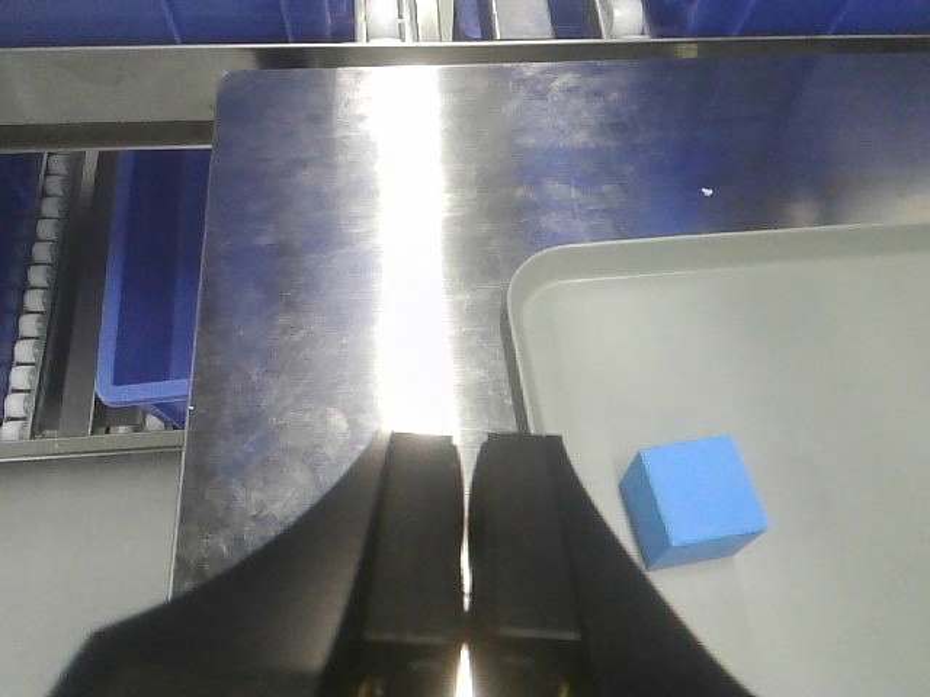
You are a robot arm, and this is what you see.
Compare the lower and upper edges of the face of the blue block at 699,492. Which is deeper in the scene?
The upper edge.
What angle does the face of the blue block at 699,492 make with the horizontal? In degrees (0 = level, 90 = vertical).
3°.
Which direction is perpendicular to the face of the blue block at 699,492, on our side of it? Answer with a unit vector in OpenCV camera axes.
(0.01, -0.48, -0.88)
